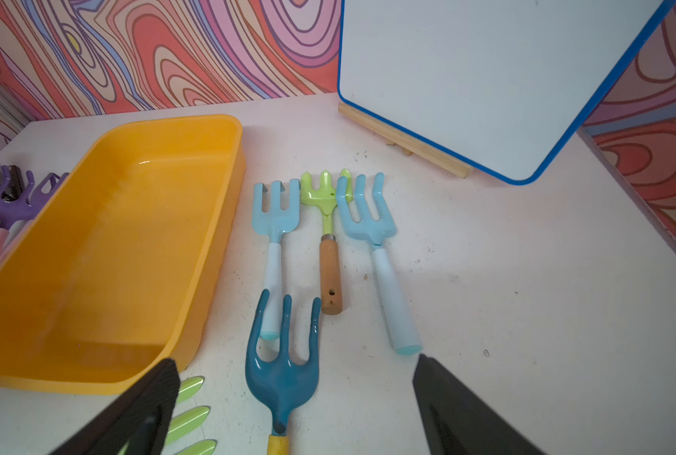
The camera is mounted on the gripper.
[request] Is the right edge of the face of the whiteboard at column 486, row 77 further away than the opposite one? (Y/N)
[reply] N
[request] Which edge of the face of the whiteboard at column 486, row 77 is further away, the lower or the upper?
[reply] the lower edge
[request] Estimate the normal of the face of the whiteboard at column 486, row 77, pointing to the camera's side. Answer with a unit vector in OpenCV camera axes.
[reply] [-0.72, 0.50, -0.48]
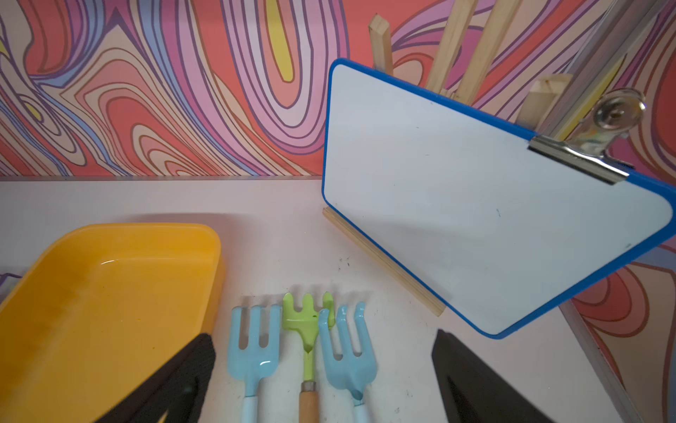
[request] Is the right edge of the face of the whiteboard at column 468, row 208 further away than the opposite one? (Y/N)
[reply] N
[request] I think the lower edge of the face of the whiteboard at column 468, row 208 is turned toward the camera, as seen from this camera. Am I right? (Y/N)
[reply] N
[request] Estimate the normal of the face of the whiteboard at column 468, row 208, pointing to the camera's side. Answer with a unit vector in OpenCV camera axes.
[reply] [-0.70, 0.46, -0.54]
